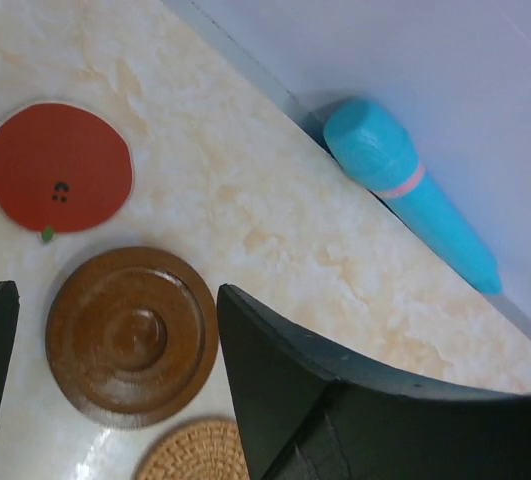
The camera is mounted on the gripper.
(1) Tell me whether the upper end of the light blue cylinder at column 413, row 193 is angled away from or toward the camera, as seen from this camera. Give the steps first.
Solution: Ends: upper column 337, row 108; lower column 500, row 292
Axis, lower to upper (right, down, forward): [-0.60, -0.52, -0.61]
Result: Toward the camera
